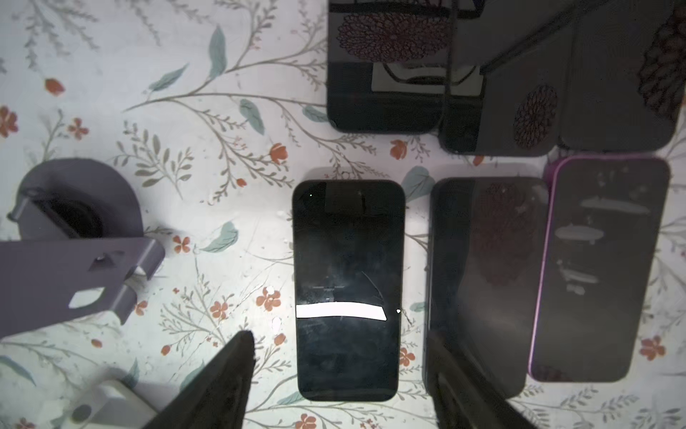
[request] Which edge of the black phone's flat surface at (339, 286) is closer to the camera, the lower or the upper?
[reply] the upper edge
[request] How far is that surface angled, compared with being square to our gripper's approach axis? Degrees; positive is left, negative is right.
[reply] -2
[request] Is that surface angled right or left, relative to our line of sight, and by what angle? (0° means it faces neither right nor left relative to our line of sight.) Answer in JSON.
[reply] {"direction": "right", "degrees": 2}
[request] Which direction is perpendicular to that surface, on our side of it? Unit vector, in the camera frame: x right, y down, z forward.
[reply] x=0.05, y=0.17, z=-0.98
